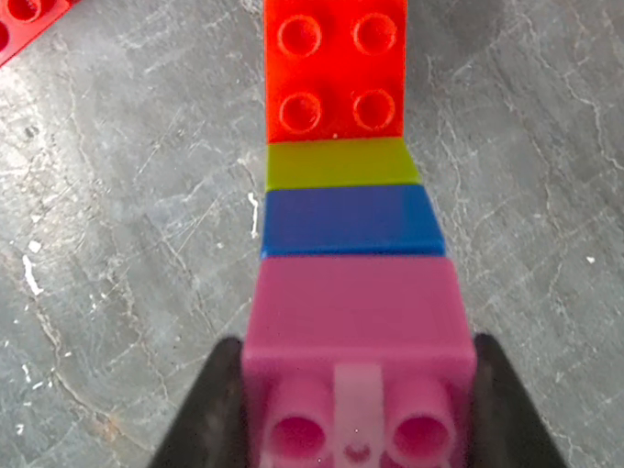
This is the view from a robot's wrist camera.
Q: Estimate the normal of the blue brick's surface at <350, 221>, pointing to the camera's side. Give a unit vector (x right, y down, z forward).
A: (-0.02, -0.83, -0.55)
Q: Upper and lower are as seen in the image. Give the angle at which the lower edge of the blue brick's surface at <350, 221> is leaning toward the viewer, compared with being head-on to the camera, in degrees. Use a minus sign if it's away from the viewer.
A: 57
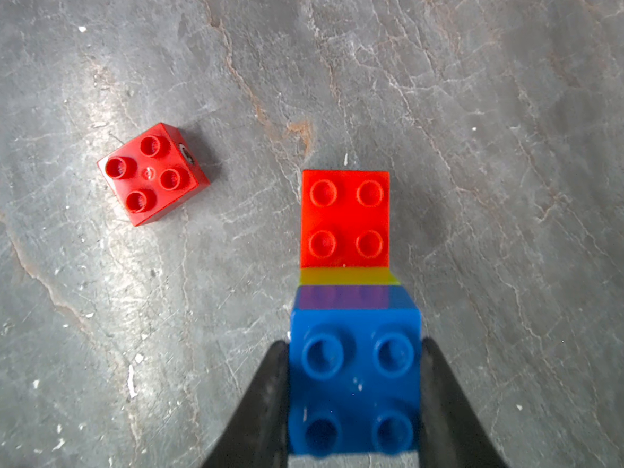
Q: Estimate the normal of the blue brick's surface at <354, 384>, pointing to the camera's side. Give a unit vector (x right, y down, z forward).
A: (-0.05, 0.10, -0.99)
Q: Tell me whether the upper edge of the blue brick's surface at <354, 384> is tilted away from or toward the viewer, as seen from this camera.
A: toward
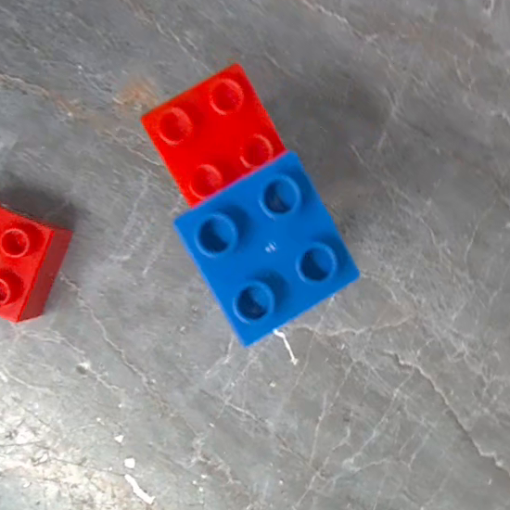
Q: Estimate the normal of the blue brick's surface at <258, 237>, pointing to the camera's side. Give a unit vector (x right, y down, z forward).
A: (-0.07, 0.01, -1.00)
